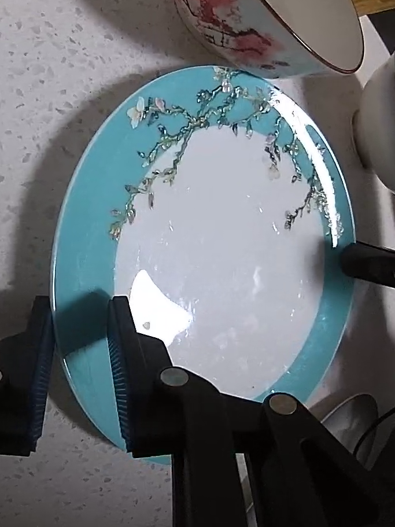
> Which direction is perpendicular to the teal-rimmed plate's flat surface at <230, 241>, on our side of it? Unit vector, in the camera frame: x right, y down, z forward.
(0.59, 0.09, -0.80)
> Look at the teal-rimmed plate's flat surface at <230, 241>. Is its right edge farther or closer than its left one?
Farther
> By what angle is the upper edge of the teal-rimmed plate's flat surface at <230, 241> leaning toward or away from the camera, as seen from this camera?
2 degrees toward
